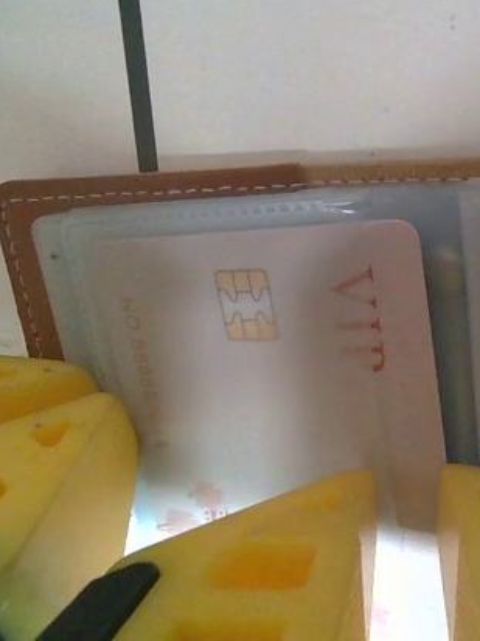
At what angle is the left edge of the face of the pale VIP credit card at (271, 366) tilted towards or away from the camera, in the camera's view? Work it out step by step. Normal (right, down, forward): [-0.49, 0.33, -0.80]
Result: away by 29 deg
